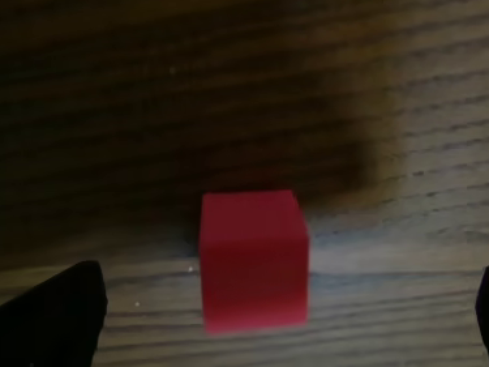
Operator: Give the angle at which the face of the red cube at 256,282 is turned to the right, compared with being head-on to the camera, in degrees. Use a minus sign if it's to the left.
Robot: 6
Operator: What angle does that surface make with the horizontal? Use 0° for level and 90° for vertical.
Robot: 5 deg
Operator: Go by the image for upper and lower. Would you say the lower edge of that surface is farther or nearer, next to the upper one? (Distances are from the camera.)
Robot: farther
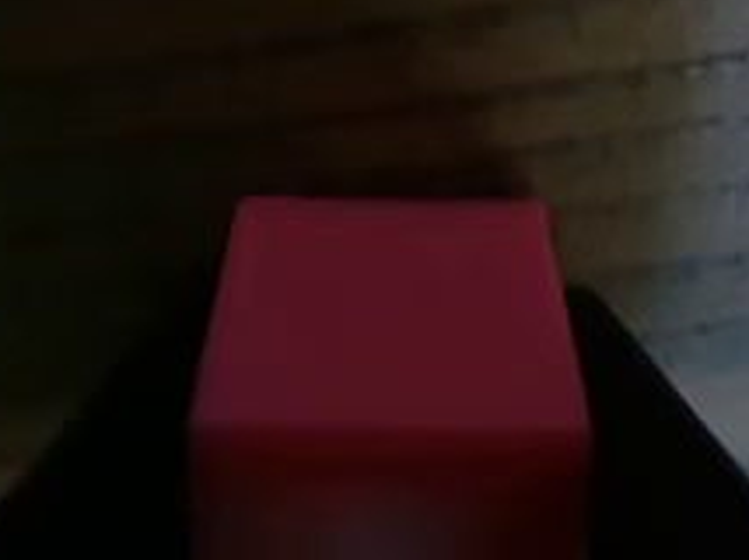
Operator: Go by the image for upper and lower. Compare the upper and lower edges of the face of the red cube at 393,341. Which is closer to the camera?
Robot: lower
